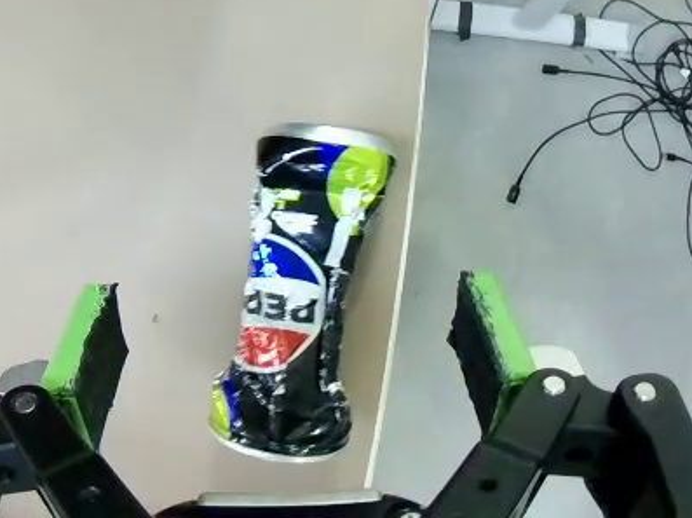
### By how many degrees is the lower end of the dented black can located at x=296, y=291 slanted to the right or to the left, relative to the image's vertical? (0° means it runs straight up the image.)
8° left

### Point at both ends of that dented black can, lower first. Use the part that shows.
x=270, y=457 and x=319, y=124

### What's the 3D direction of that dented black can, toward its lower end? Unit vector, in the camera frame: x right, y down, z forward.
x=-0.14, y=0.99, z=0.07

